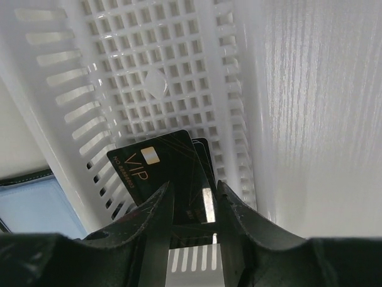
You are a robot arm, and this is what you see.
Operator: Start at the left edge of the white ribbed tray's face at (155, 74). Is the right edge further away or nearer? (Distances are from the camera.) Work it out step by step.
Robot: Normal (right, down, forward): [-0.10, 0.43, -0.90]
Result: nearer
